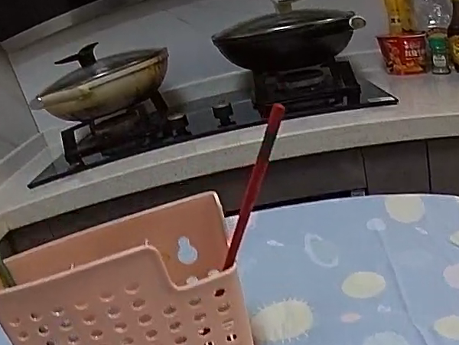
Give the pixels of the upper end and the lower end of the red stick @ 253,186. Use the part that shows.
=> 280,103 and 226,270
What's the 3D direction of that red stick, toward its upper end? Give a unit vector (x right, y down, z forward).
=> [0.29, -0.95, -0.09]
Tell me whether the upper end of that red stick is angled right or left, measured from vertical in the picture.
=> right
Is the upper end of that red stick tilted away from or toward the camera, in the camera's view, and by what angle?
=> 6° toward the camera
